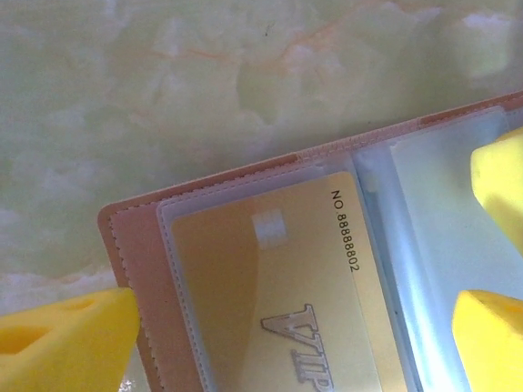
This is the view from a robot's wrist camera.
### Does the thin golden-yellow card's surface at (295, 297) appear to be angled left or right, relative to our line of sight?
Right

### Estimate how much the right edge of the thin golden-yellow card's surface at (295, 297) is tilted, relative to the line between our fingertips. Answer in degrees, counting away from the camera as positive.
11

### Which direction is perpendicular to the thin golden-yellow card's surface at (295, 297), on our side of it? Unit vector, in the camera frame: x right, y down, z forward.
x=0.09, y=0.07, z=-0.99

